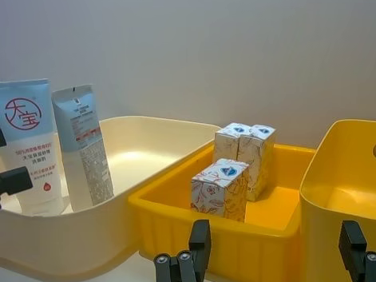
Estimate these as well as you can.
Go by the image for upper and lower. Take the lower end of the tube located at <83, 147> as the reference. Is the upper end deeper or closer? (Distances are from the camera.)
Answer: closer
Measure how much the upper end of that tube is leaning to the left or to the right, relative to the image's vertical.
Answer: left by 10°
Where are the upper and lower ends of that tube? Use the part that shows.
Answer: <72, 85> and <94, 207>
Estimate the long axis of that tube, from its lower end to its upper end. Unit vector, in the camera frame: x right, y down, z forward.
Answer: [-0.08, -0.98, -0.17]
